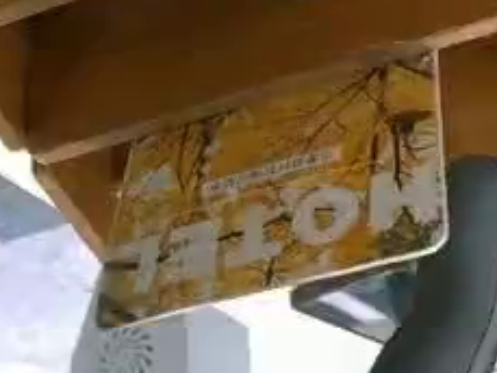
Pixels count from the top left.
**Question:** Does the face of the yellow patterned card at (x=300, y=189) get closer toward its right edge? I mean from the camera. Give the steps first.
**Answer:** Normal (right, down, forward): (-0.46, -0.53, -0.71)
Result: yes

